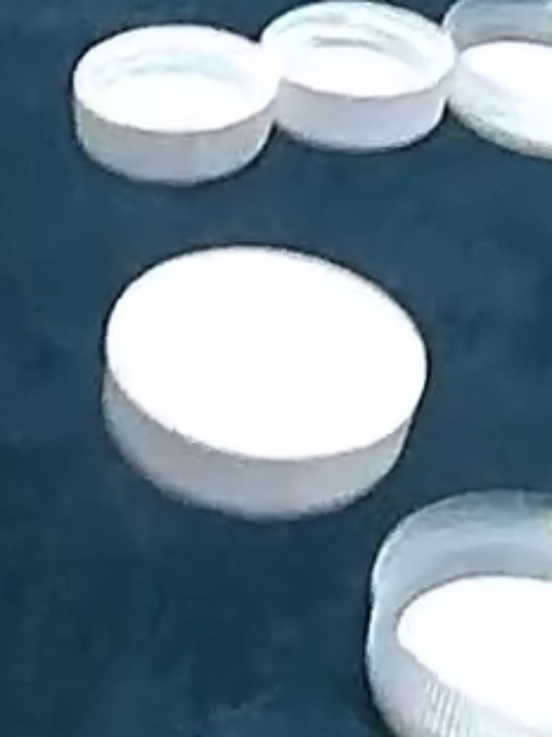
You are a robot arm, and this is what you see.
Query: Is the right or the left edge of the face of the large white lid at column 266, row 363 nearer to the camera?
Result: Left.
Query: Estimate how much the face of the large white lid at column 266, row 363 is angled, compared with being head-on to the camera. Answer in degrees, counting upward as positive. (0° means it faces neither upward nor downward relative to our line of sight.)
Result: 47
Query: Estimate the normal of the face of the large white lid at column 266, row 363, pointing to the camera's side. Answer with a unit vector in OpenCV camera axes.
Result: [0.16, -0.72, -0.68]
